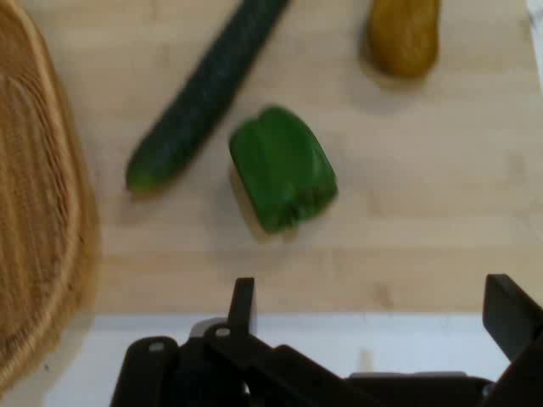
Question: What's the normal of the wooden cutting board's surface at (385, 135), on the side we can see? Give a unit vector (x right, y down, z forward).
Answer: [-0.13, -0.28, -0.95]

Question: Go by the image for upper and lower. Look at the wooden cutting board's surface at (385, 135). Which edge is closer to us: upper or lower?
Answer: lower

